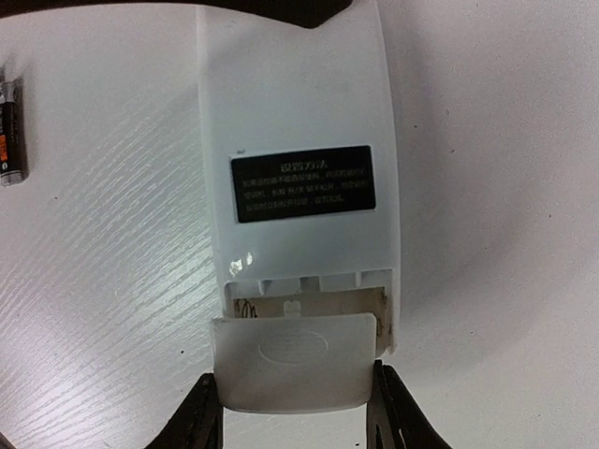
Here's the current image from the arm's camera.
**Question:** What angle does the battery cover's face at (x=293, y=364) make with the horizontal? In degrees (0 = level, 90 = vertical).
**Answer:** 9°

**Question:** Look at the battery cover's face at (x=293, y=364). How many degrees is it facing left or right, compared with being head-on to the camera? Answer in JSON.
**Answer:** {"direction": "none", "degrees": 0}

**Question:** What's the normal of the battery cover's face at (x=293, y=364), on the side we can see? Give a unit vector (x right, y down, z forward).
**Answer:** [0.03, 0.02, -1.00]

